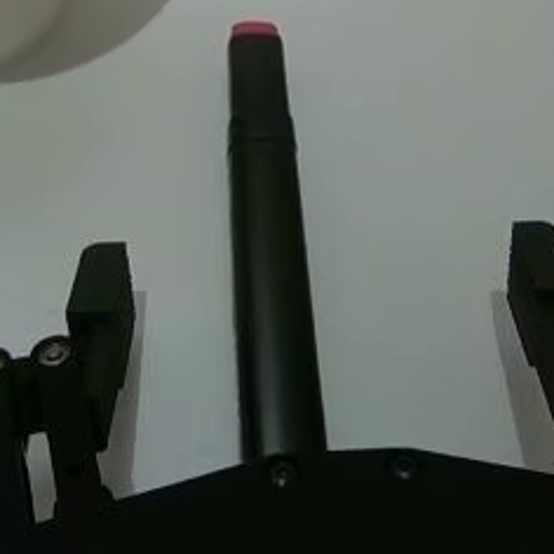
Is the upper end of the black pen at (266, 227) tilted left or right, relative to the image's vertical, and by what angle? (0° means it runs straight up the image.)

5 deg left

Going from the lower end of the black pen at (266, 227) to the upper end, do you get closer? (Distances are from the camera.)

no

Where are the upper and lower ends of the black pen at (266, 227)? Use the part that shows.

(249, 21) and (286, 455)

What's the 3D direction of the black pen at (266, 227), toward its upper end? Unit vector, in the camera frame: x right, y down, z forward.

(-0.09, -0.90, 0.44)

